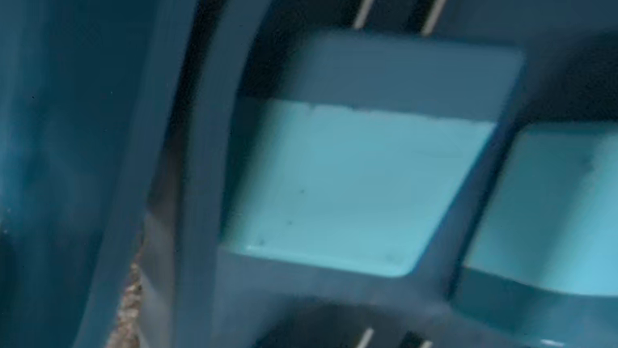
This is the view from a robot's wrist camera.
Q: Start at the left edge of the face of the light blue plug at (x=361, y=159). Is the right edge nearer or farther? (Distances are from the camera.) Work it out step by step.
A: Normal (right, down, forward): [0.48, 0.21, -0.85]
Result: Farther
